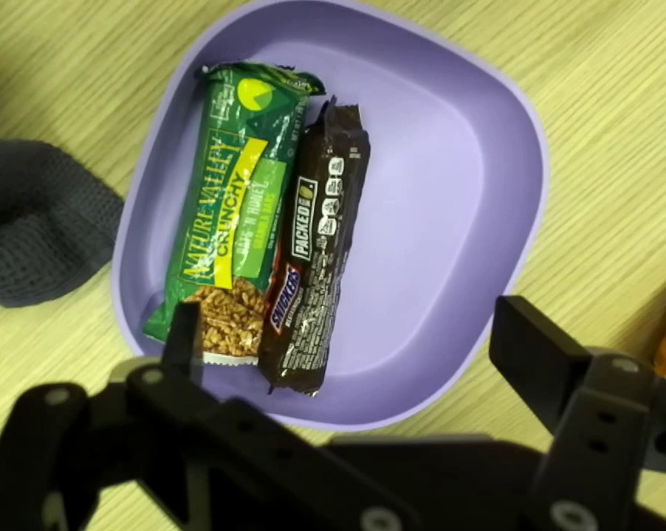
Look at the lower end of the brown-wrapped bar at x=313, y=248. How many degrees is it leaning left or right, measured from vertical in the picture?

left by 10°

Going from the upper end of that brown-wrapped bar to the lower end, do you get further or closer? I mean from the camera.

further

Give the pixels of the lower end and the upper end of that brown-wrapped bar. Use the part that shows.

x=288, y=393 and x=338, y=98

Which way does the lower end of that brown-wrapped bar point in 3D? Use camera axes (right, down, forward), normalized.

x=-0.17, y=0.96, z=0.22

